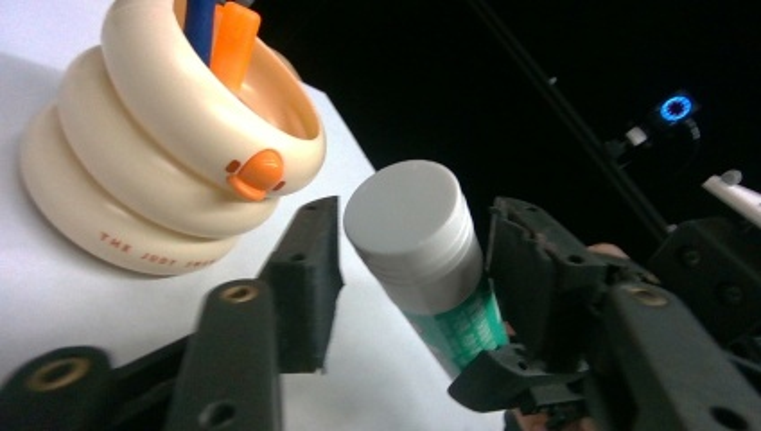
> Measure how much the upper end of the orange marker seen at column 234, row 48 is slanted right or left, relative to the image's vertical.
right by 13 deg
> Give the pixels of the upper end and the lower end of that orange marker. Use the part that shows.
column 243, row 5 and column 224, row 88
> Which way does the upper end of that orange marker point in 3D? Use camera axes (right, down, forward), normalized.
x=0.36, y=-0.86, z=-0.36
